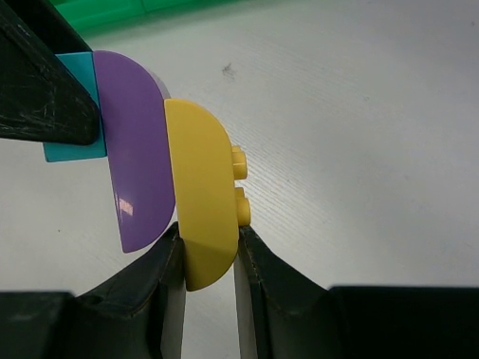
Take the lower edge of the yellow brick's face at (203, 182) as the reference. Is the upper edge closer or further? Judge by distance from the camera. closer
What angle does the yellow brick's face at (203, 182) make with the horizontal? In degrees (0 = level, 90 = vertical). 32°
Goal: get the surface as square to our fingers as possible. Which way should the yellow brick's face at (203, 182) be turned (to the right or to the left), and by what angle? turn it to the left by 5°
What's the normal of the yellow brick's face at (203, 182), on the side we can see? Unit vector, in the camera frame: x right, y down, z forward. x=0.13, y=0.15, z=-0.98
